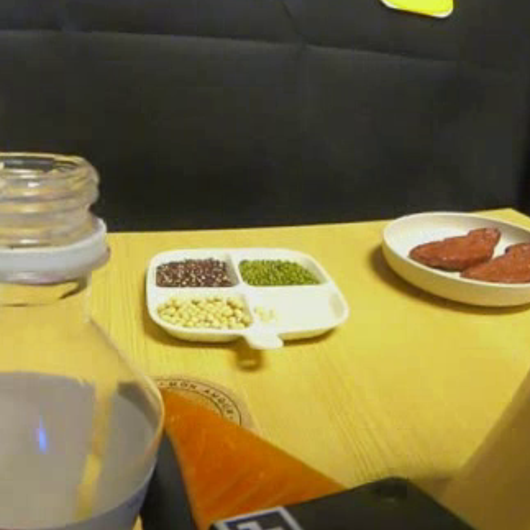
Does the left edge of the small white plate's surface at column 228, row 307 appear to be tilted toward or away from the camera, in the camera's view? Toward
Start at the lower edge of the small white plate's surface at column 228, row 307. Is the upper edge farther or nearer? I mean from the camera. Farther
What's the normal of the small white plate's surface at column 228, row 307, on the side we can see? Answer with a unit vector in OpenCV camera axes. [0.10, -0.91, -0.41]
